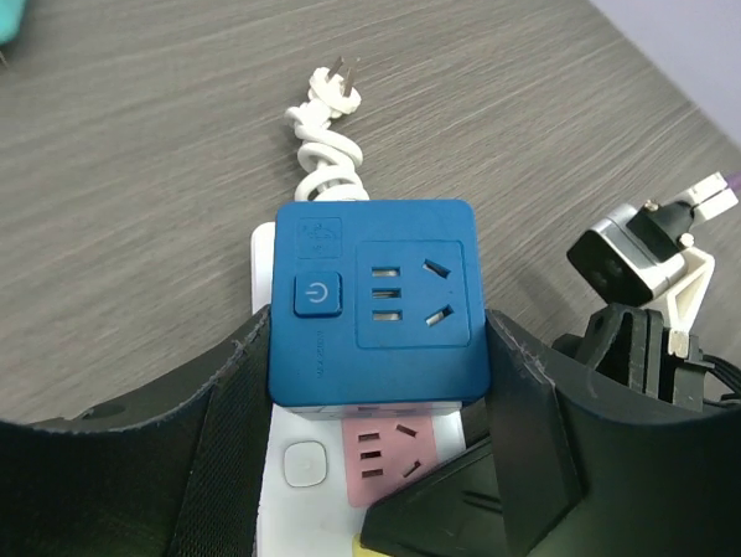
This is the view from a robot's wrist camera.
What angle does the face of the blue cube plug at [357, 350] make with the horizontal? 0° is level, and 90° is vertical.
16 degrees

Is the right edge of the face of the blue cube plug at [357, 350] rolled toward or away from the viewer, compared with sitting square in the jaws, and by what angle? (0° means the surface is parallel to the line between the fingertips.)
2 degrees away

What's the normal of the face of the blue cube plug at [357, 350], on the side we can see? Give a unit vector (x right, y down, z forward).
[0.00, -0.27, -0.96]

